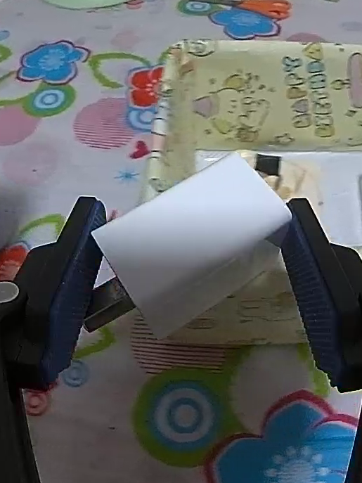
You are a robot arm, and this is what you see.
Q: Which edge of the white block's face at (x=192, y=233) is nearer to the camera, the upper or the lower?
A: lower
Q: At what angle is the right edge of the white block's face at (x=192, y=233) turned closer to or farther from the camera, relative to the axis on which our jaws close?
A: closer by 1 degree
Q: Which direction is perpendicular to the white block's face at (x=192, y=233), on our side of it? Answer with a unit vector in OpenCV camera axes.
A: [-0.04, -0.37, -0.93]
